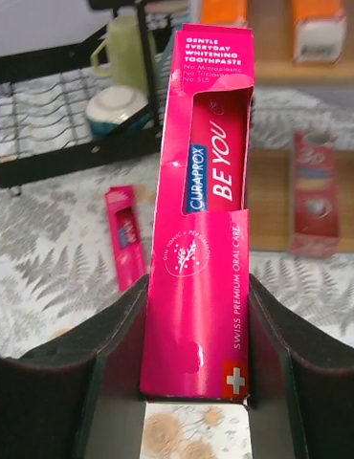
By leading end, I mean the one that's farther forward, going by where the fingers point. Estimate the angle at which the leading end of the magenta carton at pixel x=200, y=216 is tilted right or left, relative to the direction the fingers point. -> right by 2°
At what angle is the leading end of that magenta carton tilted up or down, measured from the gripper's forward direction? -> up by 13°
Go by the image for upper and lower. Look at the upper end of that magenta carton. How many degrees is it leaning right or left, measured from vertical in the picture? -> right by 2°
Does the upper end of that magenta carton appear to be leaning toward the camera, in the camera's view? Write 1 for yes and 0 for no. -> 0
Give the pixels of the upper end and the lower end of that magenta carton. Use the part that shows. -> x=207, y=25 and x=193, y=399
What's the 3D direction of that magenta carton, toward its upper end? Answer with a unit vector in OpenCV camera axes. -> [0.06, -0.89, 0.46]
